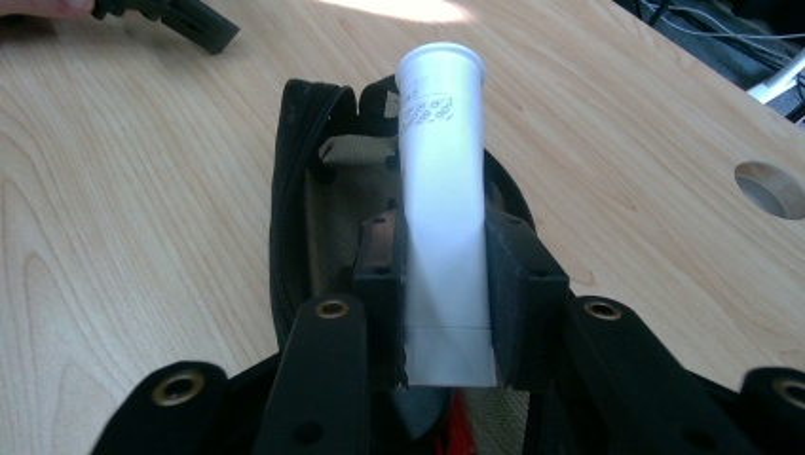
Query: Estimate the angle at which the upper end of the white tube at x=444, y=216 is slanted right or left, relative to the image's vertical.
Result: 3 degrees left
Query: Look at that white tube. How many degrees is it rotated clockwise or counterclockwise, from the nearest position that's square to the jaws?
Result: 1 degree counterclockwise
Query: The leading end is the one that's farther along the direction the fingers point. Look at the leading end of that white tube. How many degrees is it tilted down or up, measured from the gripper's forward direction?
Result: 54 degrees up
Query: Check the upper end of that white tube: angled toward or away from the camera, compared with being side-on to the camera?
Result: away
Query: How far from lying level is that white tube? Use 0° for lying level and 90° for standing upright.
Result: 13 degrees
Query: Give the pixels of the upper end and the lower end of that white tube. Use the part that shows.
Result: x=436, y=44 and x=453, y=386
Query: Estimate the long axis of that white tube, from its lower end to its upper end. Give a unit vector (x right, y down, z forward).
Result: x=-0.01, y=-0.95, z=0.31
